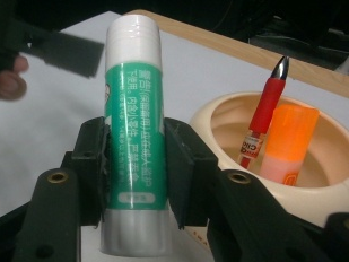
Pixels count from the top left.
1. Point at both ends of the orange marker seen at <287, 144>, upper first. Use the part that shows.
<299, 105> and <276, 181>
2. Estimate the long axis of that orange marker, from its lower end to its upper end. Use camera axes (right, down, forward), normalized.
[0.22, -0.97, -0.13]
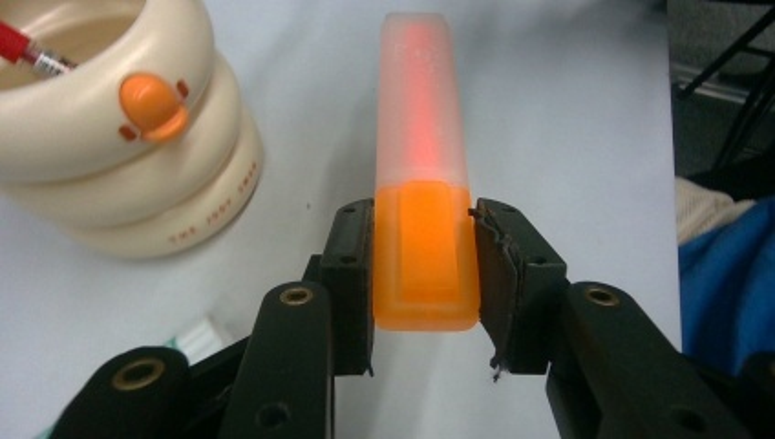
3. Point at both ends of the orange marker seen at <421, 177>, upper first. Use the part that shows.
<414, 13> and <428, 331>
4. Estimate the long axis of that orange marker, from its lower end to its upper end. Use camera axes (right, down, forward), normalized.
[0.00, -0.89, 0.45]
